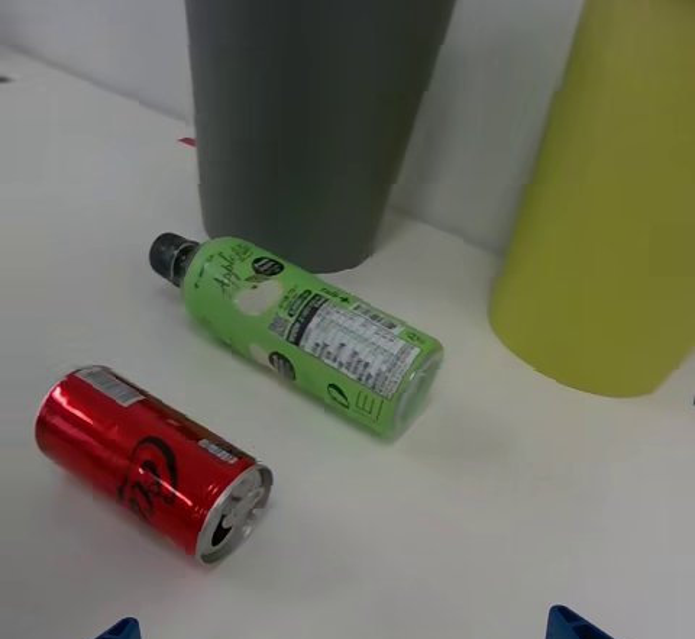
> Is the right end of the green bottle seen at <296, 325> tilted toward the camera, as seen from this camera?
Yes.
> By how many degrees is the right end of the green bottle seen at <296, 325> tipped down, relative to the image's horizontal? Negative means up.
30
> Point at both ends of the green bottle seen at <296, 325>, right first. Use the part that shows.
<425, 400> and <153, 243>
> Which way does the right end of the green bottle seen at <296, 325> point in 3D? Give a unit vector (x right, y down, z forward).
(0.81, 0.44, -0.39)
